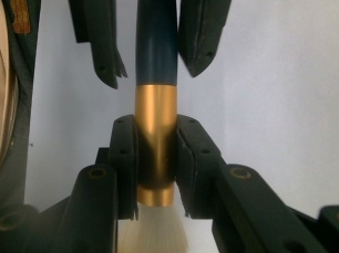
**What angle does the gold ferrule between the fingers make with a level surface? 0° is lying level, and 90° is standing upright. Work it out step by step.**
Ends: lower (156, 206); upper (155, 85)
Axis, upper to lower (right, down, forward): [0.01, 1.00, -0.02]
Up: [0.06, 0.00, -1.00]
Result: 1°

